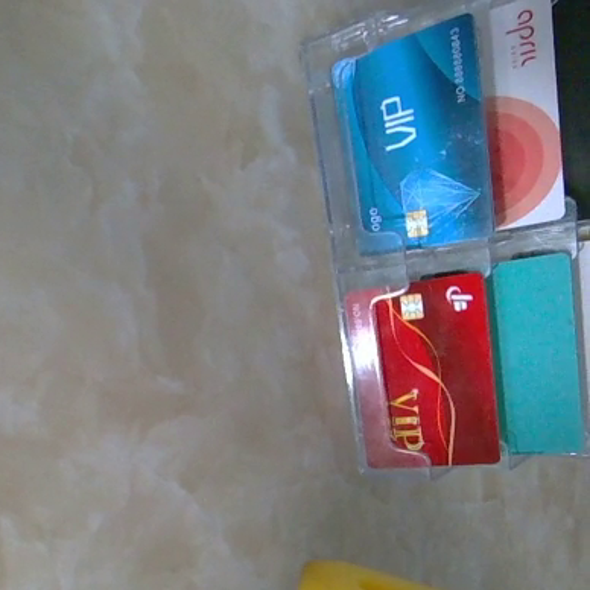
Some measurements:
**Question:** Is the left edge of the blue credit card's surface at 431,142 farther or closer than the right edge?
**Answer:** farther

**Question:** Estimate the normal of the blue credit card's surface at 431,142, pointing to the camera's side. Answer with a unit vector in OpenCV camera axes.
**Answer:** x=-0.34, y=0.16, z=-0.93

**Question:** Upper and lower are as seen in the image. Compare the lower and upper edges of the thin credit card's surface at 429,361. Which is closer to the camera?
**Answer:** upper

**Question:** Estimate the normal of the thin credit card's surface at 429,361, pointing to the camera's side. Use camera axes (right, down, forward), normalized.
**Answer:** x=-0.13, y=0.11, z=-0.98

